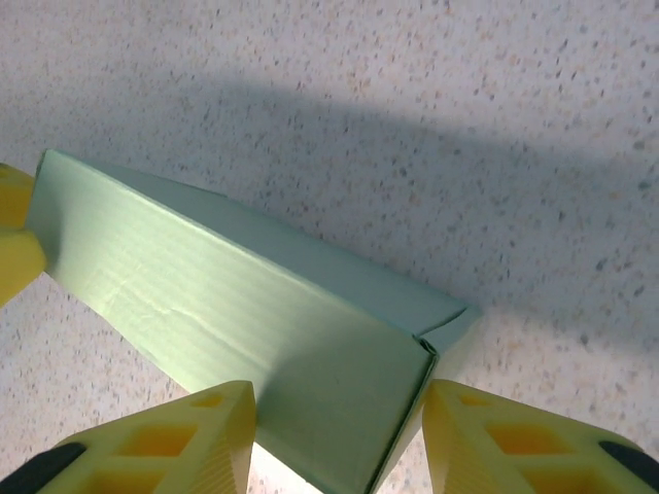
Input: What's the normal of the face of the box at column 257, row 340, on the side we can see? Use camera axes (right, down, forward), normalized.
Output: x=-0.45, y=-0.03, z=-0.89
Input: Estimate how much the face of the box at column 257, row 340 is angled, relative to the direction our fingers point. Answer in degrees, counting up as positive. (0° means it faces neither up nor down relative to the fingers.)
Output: 28
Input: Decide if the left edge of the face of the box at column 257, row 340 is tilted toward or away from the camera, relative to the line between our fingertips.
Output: Away from the camera.
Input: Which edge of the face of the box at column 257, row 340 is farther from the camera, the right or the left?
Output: The left edge.
